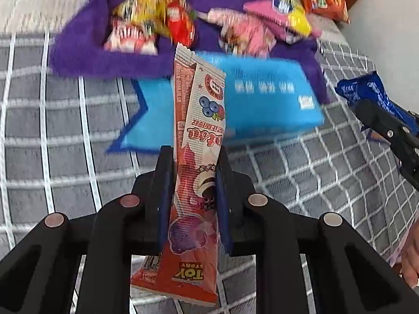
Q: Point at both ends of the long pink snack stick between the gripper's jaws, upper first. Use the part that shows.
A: (203, 47) and (186, 304)
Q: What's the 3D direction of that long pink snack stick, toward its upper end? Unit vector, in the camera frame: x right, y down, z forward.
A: x=0.05, y=-0.98, z=0.17
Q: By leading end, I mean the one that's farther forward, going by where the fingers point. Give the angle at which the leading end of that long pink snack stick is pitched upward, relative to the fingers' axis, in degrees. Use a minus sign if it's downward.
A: 50
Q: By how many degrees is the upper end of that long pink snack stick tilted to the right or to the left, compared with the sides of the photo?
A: right by 4°
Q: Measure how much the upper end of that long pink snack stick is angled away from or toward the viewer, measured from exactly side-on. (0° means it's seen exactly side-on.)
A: away by 7°
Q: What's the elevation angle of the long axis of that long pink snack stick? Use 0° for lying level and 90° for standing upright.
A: 11°
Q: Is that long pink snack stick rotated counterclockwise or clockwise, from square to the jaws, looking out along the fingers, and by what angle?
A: CW by 5°
